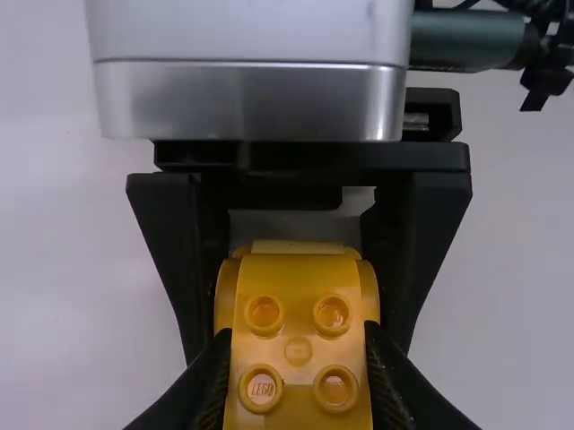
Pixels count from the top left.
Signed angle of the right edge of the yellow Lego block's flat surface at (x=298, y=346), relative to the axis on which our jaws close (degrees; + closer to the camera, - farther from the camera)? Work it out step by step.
Normal (right, down, forward): (-0.01, -0.50, -0.86)
Line between the fingertips: (1.00, -0.01, -0.03)
Result: -1

